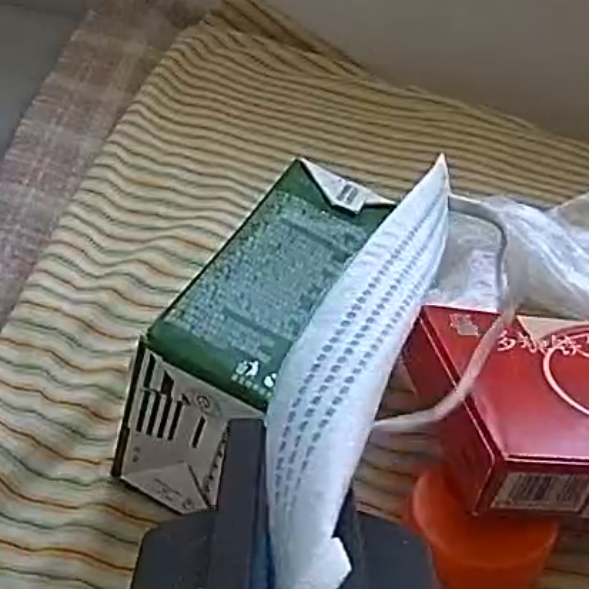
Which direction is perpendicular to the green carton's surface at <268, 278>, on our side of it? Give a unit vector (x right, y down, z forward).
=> x=0.28, y=-0.70, z=-0.66
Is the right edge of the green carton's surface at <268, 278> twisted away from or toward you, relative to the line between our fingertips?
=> Away.
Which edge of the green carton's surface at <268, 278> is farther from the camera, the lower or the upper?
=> Upper.
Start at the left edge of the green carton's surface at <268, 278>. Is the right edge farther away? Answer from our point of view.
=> Yes.
